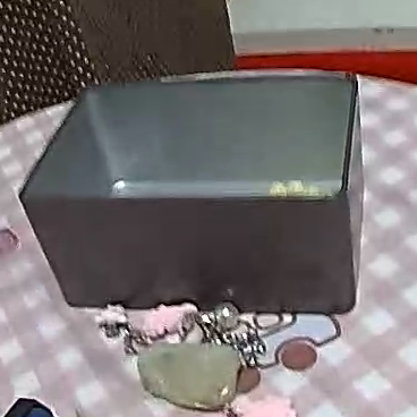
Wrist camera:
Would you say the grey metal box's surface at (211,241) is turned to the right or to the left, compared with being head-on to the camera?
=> left
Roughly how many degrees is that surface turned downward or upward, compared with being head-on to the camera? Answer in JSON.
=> {"direction": "down", "degrees": 44}
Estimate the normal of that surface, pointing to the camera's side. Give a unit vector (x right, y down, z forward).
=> [-0.21, 0.64, -0.74]
